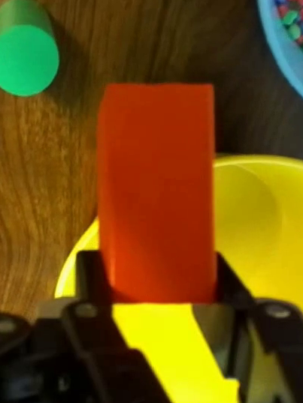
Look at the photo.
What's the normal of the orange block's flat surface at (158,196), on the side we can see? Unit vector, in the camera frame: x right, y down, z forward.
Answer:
x=0.09, y=-0.08, z=-0.99
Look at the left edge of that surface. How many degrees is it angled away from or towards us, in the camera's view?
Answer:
Towards us by 6°
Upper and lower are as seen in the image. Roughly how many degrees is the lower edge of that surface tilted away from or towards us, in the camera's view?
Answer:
Towards us by 5°
